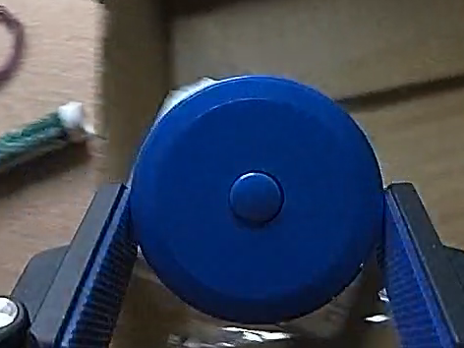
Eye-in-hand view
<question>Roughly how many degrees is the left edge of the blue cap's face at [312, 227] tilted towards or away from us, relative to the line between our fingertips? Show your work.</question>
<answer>Normal (right, down, forward): x=-0.04, y=-0.15, z=-0.99
Line between the fingertips: x=1.00, y=0.01, z=-0.03
Result: Away from us by 1°.</answer>
